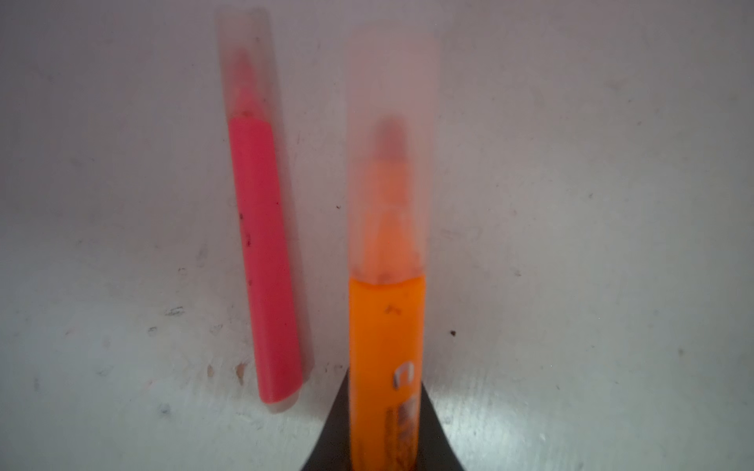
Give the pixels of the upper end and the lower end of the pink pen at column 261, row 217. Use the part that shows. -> column 236, row 10 and column 284, row 400
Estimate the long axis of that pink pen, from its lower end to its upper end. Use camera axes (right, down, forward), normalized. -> (-0.13, -0.99, -0.03)
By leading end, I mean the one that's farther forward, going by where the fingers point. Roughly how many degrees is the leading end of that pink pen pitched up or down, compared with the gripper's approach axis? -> Up by 64°.
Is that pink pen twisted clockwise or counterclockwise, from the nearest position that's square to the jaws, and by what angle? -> Counterclockwise by 8°.
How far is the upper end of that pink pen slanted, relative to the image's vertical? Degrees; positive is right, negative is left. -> -7
